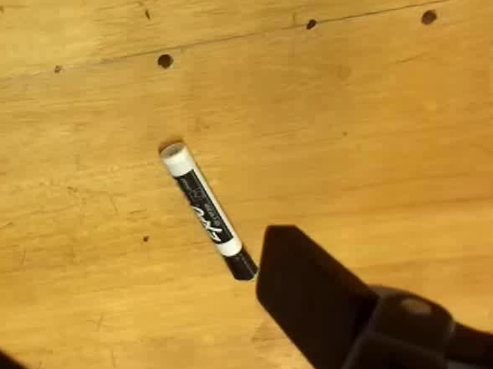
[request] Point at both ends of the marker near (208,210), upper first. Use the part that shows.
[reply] (168,144) and (249,280)
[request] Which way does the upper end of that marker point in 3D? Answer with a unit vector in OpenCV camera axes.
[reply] [-0.38, -0.76, -0.53]
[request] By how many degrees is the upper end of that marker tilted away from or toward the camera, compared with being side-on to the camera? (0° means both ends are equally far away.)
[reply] Toward by 33°
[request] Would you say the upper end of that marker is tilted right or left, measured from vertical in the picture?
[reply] Left
